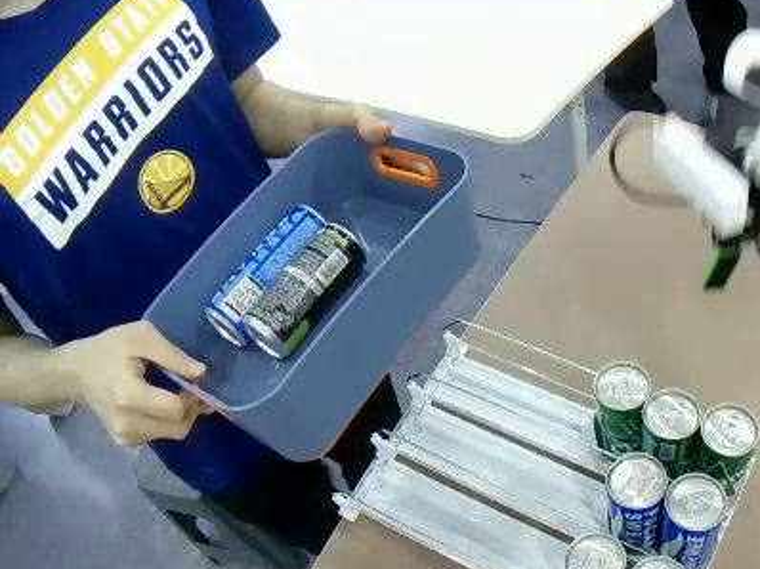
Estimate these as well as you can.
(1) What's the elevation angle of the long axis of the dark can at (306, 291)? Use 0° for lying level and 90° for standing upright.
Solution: 1 degree
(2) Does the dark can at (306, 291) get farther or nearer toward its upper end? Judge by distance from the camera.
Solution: farther
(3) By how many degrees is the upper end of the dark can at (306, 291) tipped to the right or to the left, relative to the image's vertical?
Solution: 38 degrees to the right
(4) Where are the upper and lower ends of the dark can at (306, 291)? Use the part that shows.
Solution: (351, 235) and (263, 348)
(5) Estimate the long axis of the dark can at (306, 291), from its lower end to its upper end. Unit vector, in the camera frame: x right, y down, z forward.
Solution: x=0.56, y=-0.73, z=0.39
